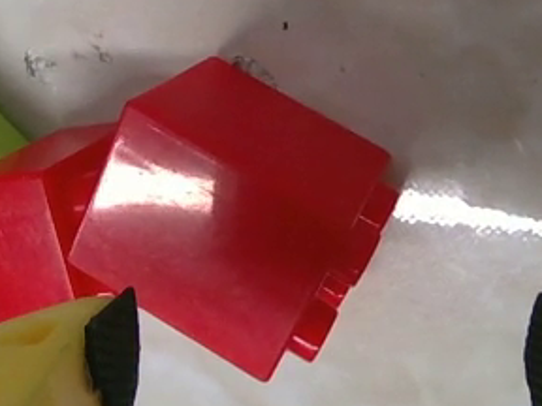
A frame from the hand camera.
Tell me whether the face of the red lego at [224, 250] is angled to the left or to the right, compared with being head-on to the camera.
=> Left.
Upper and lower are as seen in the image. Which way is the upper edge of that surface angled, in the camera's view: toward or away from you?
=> Toward.
